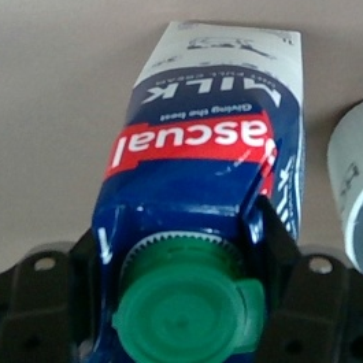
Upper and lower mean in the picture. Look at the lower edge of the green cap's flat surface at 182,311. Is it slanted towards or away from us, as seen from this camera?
away
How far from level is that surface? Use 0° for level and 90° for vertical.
9°
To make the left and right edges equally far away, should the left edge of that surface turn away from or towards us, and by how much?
turn it 1° towards us
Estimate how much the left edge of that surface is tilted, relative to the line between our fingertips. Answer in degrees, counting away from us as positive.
-4
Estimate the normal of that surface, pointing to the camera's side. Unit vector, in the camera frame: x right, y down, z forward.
[-0.02, 0.34, -0.94]
